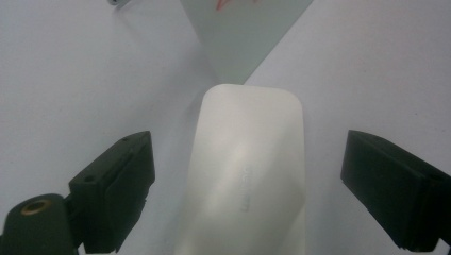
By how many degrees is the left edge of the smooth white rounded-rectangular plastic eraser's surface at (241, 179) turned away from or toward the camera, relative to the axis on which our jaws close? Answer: Away by 1 deg.
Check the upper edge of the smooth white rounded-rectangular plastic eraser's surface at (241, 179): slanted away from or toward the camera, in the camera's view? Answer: Away.
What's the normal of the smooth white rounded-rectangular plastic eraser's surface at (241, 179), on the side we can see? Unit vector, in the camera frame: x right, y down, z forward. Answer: x=-0.02, y=-0.42, z=-0.91
